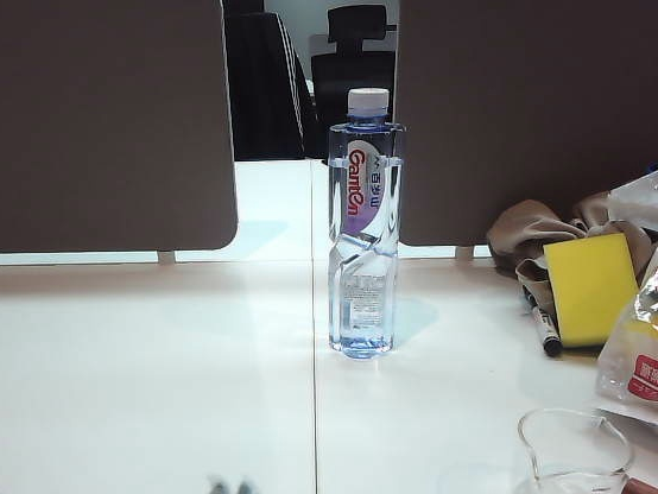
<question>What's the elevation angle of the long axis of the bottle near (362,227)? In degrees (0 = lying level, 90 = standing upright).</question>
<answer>88 degrees</answer>
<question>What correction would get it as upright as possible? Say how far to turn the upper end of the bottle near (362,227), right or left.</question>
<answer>turn it 1 degree right</answer>
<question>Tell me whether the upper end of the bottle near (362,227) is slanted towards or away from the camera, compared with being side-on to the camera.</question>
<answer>towards the camera</answer>
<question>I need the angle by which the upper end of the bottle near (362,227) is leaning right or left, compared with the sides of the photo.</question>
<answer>0 degrees</answer>
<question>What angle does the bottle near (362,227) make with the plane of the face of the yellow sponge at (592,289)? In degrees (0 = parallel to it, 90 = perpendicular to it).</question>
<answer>45 degrees</answer>
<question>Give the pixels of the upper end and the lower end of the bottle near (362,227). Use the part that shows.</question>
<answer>(362,88) and (362,358)</answer>
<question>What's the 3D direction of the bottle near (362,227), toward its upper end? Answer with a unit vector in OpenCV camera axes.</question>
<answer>x=-0.03, y=-0.93, z=-0.36</answer>
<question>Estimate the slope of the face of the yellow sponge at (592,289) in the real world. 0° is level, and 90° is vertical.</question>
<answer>46 degrees</answer>
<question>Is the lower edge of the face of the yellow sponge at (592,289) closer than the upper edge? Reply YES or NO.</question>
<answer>YES</answer>
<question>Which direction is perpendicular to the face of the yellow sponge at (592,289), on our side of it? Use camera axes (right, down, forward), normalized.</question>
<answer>x=-0.45, y=-0.45, z=-0.77</answer>
